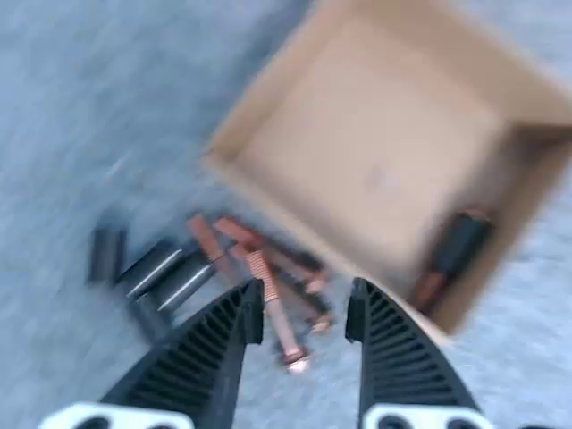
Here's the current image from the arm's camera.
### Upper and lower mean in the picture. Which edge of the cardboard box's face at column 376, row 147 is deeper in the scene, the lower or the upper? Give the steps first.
Normal (right, down, forward): [0.01, -0.10, -0.99]
Result: the upper edge

